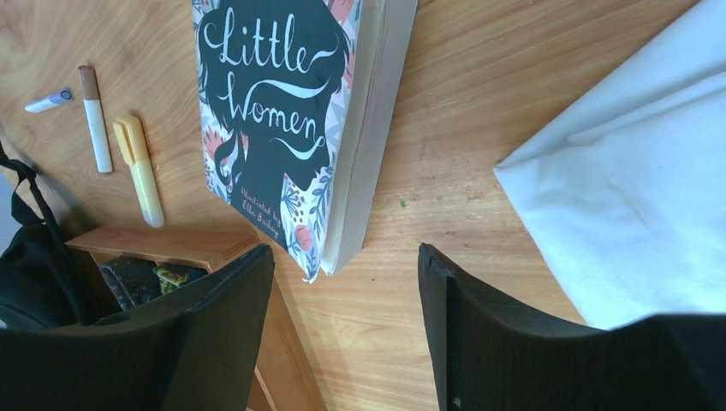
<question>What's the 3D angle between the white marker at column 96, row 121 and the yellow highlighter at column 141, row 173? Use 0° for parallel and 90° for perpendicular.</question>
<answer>12 degrees</answer>
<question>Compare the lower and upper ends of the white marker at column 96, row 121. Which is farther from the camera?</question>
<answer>The lower end</answer>
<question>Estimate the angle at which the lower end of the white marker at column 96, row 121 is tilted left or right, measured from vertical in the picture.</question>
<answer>11 degrees right</answer>
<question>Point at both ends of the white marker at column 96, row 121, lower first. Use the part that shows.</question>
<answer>column 105, row 173 and column 85, row 66</answer>
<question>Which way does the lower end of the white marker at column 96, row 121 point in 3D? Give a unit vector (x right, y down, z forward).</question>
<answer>x=-0.27, y=0.75, z=0.60</answer>
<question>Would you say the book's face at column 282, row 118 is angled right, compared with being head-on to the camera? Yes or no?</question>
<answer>No</answer>
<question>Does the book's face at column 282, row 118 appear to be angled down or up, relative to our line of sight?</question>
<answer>Down</answer>
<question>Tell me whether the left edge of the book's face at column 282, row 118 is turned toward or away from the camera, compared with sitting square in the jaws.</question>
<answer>Away from the camera</answer>
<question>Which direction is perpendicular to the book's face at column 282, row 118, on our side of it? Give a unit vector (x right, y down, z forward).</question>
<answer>x=-0.65, y=0.34, z=-0.68</answer>
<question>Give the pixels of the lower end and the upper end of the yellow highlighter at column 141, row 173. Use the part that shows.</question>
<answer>column 157, row 227 and column 125, row 115</answer>
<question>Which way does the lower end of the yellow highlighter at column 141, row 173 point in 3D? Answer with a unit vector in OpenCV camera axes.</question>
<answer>x=-0.08, y=0.82, z=0.56</answer>
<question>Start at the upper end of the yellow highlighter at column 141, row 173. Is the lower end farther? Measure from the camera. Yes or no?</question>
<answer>Yes</answer>
